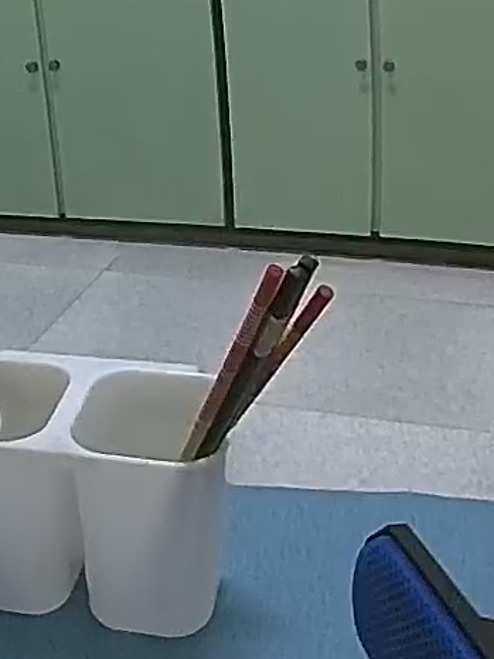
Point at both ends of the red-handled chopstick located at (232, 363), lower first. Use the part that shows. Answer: (183, 459) and (279, 265)
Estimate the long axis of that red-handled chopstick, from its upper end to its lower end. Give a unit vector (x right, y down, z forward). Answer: [-0.33, 0.68, 0.65]
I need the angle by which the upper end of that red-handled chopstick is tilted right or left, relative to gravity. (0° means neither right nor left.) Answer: right by 20 degrees
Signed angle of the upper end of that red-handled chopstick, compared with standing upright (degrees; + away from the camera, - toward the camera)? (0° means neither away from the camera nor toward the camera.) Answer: -17
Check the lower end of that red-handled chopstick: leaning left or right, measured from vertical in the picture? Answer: left
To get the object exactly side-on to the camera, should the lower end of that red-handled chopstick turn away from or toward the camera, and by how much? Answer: turn it toward the camera by 44 degrees
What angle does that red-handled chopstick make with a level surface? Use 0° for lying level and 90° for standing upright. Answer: 65 degrees
